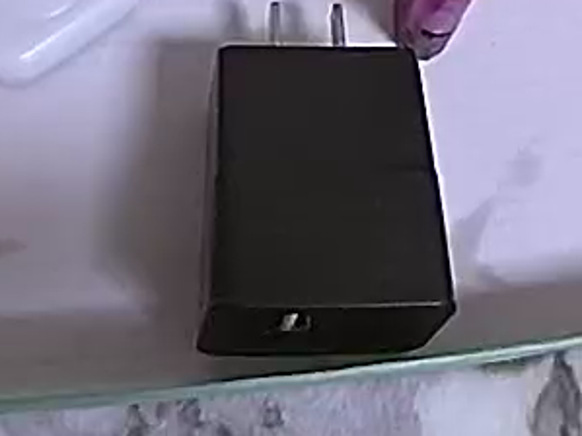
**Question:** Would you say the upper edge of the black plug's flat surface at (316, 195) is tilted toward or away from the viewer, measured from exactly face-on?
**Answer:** away

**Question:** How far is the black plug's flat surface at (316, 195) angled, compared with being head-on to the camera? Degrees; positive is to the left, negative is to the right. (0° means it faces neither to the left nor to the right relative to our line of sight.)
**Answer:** -10

